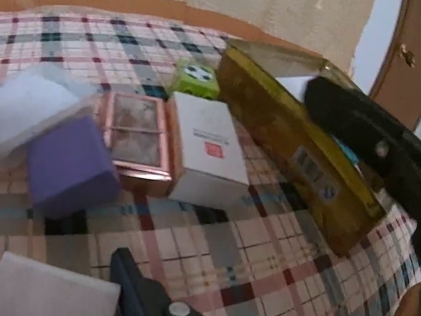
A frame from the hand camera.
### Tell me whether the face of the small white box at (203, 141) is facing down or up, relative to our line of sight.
up

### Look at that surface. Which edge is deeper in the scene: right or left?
right

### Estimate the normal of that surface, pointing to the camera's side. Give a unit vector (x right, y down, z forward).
x=0.40, y=-0.69, z=-0.60

